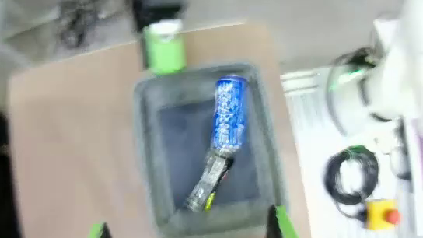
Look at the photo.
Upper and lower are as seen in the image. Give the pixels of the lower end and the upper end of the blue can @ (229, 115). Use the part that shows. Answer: (226, 155) and (232, 74)
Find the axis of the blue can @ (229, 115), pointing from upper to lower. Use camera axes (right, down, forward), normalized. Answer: x=-0.09, y=0.97, z=-0.23
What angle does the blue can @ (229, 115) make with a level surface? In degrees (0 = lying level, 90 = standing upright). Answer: 1°
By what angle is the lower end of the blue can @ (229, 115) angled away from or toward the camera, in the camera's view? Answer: 14° toward
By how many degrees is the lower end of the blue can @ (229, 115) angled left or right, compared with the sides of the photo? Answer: 5° left
